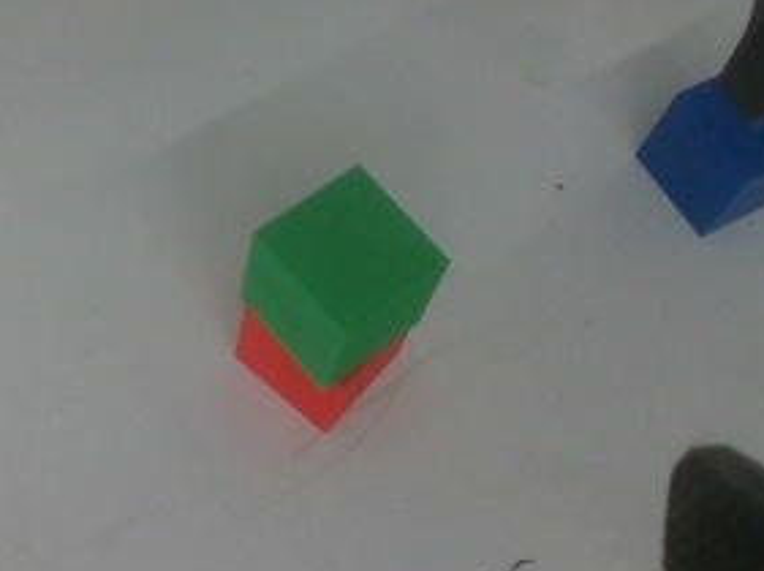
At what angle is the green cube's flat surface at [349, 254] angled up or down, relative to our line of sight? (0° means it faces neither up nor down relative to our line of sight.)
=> 25 degrees up
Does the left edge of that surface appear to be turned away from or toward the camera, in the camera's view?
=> toward
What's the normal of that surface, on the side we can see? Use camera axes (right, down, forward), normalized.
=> [0.18, -0.39, -0.90]
